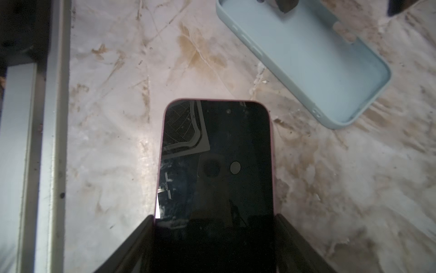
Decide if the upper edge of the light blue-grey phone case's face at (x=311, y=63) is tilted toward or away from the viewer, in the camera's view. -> away
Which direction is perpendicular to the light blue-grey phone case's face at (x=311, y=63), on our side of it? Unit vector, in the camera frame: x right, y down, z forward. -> x=0.06, y=-0.27, z=-0.96
